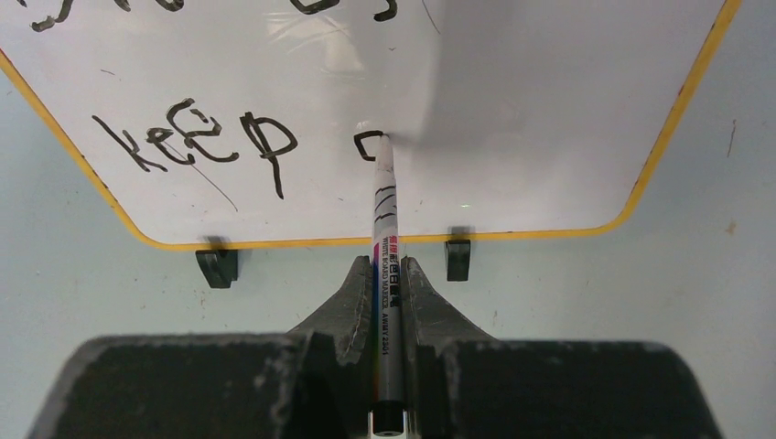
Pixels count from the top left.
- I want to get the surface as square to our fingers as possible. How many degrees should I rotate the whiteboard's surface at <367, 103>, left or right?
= turn it 3 degrees right
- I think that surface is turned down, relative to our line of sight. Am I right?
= yep
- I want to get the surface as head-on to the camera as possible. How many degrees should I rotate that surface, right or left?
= turn it 6 degrees right
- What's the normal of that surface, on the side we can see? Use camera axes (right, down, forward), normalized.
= (-0.05, 0.72, -0.69)
